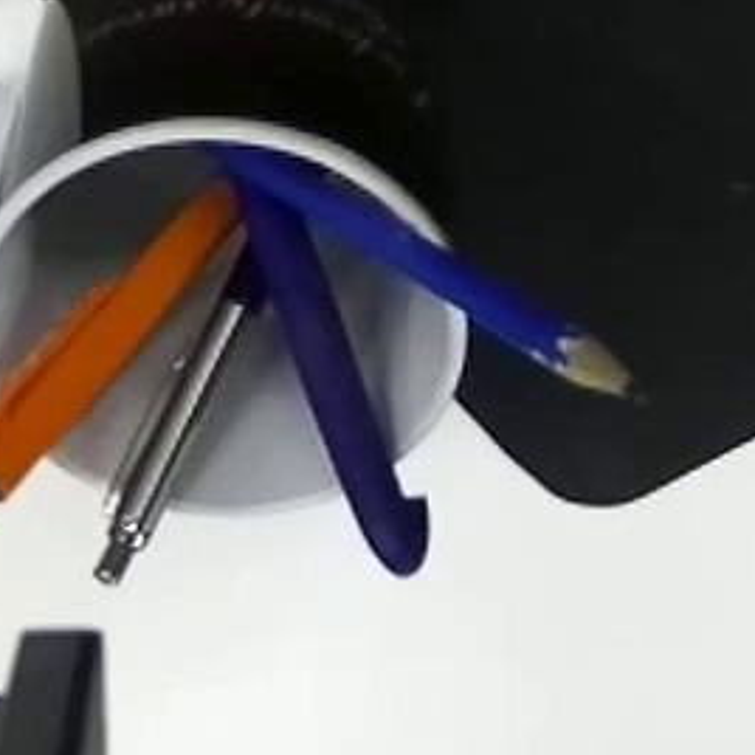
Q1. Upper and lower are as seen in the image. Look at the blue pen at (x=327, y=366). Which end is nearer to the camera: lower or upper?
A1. the lower end

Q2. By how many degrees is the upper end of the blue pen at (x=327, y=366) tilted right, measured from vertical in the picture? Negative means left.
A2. -21

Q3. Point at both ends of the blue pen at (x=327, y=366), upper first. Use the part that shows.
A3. (x=246, y=157) and (x=408, y=573)

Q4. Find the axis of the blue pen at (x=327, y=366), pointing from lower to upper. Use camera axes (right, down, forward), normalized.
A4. x=-0.36, y=-0.91, z=0.21

